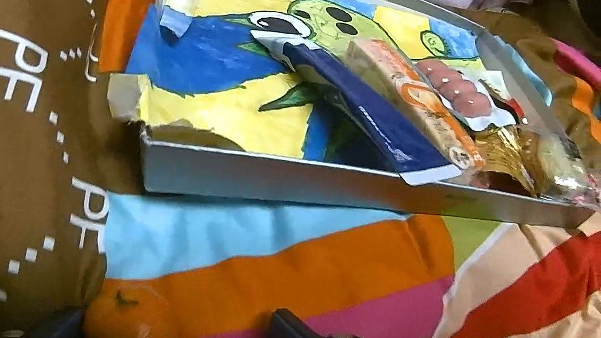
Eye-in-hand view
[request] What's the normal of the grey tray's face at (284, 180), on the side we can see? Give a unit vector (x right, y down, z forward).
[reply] (0.11, 0.81, -0.57)
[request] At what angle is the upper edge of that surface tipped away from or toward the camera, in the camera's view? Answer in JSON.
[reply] {"direction": "toward", "degrees": 56}
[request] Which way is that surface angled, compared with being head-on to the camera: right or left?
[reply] right
